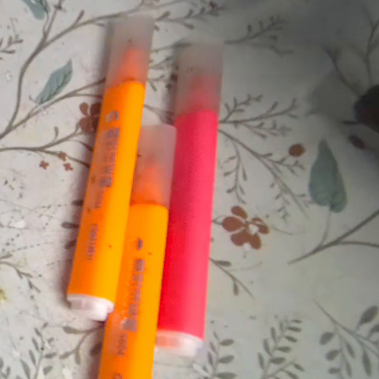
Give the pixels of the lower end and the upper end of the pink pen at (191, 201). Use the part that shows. (181, 355) and (202, 42)
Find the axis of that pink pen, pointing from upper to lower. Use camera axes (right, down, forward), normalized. (-0.04, 0.88, -0.47)
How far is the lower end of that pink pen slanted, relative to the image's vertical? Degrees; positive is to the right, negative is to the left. -4
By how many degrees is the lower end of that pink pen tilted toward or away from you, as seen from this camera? 29° toward
